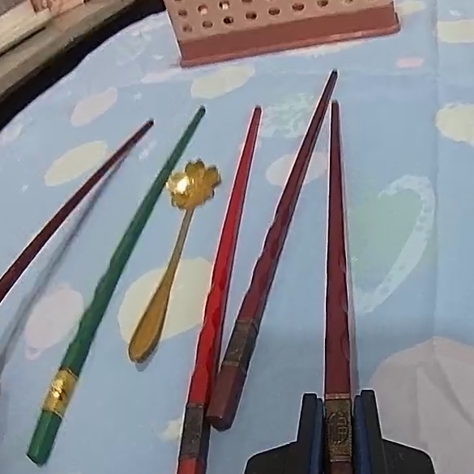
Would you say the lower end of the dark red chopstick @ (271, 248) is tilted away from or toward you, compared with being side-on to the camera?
Toward.
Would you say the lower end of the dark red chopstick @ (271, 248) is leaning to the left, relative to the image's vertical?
Yes.
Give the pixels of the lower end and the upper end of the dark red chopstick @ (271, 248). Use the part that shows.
(216, 429) and (335, 70)
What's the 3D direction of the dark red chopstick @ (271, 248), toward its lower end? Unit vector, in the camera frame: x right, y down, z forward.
[-0.28, 0.69, -0.67]
